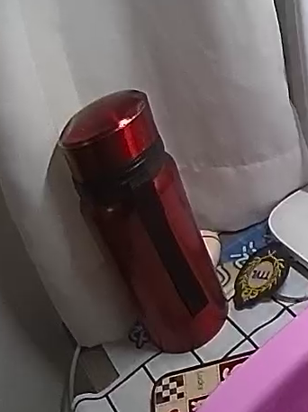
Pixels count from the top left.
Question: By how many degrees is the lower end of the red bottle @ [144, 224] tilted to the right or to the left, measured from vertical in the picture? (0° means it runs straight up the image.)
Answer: 23° right

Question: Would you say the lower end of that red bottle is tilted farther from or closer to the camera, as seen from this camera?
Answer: Farther

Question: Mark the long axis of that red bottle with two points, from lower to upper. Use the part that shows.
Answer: [202, 344] and [98, 99]

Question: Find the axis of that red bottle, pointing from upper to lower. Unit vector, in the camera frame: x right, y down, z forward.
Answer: [0.37, 0.83, 0.43]

